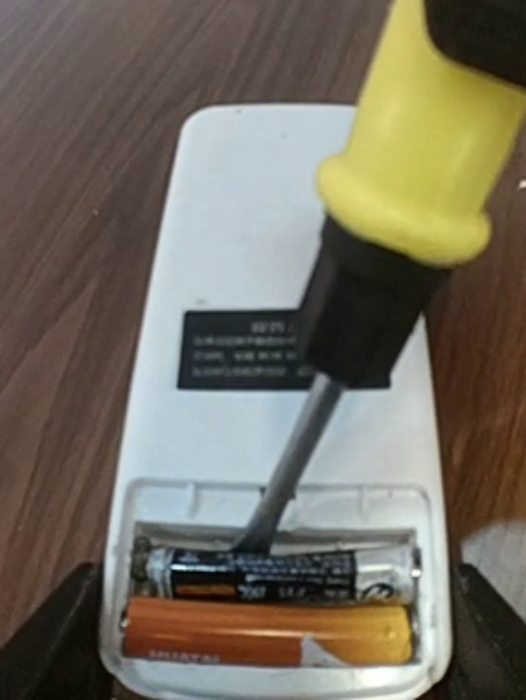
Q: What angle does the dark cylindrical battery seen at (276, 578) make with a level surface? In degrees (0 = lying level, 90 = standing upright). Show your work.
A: Ends: right (418, 574); left (134, 571)
Axis, left to right (right, down, forward): x=1.00, y=0.00, z=-0.05
Up: x=-0.38, y=-0.46, z=-0.80
Result: 20°
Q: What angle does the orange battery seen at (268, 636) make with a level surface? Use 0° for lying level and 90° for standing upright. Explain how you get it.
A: Ends: right (412, 635); left (125, 626)
Axis, left to right (right, down, forward): x=1.00, y=0.05, z=0.01
Up: x=-0.38, y=-0.46, z=-0.80
Result: 24°
